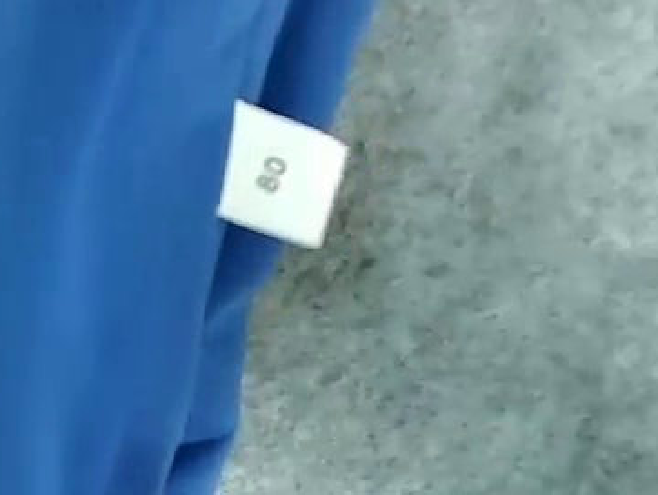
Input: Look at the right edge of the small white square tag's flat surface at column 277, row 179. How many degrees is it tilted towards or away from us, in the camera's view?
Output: away from us by 33 degrees
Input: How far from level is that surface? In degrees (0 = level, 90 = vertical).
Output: 10 degrees
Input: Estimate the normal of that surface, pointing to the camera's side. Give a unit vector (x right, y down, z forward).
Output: x=0.58, y=0.24, z=-0.78
